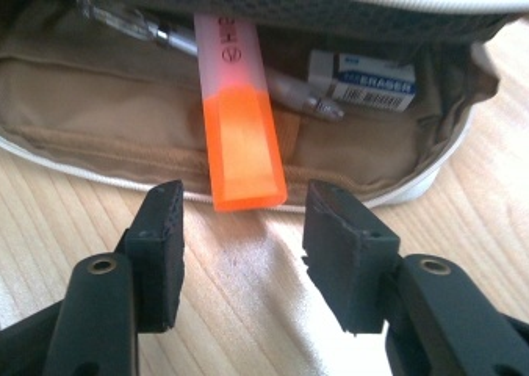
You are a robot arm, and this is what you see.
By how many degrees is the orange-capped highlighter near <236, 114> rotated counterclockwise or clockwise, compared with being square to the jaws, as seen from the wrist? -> Counterclockwise by 7°.
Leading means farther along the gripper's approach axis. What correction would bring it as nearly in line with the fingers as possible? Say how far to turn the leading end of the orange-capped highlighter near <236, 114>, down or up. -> Turn it down by 50°.
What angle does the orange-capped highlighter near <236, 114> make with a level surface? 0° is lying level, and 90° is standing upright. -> 2°.
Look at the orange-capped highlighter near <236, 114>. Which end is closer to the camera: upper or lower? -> Lower.
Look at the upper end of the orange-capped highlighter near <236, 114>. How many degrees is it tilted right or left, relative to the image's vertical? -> Left by 8°.
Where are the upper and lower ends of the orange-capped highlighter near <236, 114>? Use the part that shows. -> <221, 9> and <249, 209>
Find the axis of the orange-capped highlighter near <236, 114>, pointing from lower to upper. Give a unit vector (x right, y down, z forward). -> (-0.15, -0.92, 0.36)
